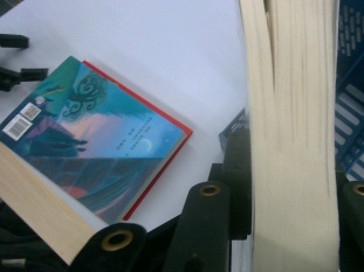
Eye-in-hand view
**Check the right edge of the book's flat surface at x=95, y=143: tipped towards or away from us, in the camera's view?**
Towards us.

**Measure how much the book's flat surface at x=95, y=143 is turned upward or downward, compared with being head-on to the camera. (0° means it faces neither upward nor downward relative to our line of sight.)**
Upward by 15 degrees.

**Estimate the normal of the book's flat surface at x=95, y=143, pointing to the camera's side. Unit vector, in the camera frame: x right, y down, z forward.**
[-0.22, -0.25, -0.94]

